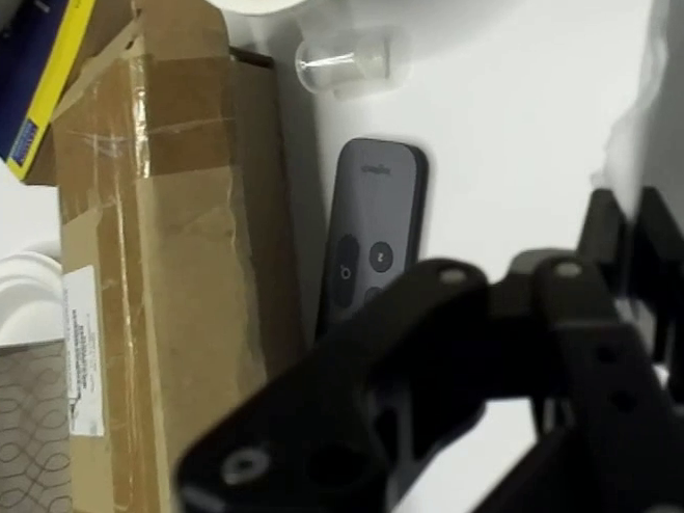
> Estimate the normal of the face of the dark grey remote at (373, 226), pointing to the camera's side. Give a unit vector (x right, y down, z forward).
[-0.68, 0.02, -0.73]
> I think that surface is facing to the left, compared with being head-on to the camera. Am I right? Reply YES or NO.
YES
